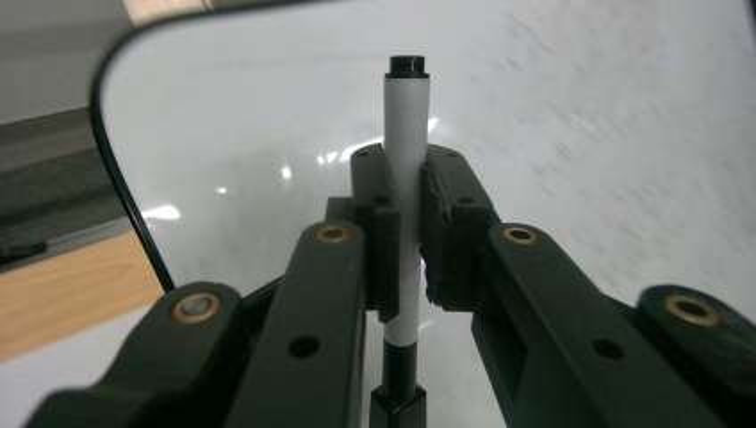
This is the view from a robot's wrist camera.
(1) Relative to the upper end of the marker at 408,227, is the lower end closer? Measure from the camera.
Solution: No
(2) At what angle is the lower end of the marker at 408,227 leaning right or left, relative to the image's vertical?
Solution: 0 deg
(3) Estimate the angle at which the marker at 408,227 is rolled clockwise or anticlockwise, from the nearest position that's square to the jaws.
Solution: Anticlockwise by 1 deg
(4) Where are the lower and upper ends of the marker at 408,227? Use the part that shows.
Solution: 407,402 and 409,56
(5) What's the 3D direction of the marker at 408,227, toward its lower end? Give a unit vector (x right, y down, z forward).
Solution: x=0.01, y=0.98, z=0.22
